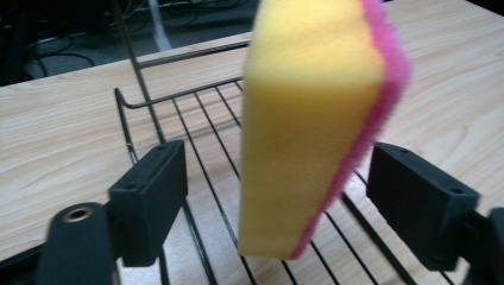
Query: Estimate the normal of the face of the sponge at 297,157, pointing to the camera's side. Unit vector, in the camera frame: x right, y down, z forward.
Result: x=-0.17, y=0.75, z=-0.64
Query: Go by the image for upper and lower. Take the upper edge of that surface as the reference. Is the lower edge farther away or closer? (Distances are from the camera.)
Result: Farther away.
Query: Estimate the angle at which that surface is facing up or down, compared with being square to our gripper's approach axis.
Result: 32 deg down.
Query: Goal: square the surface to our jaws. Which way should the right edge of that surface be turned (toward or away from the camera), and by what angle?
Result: Turn it 10 deg away from the camera.
